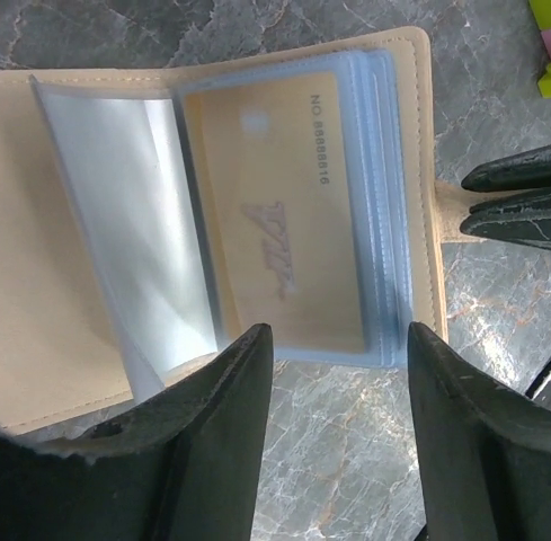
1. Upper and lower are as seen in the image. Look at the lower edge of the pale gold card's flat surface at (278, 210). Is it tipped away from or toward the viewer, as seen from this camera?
away
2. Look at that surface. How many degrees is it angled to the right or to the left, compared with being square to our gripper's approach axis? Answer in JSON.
{"direction": "left", "degrees": 22}
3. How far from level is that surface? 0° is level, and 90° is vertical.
51 degrees
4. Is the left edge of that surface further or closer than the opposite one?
further
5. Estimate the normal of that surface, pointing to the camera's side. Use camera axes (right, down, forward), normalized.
(-0.44, 0.30, -0.85)
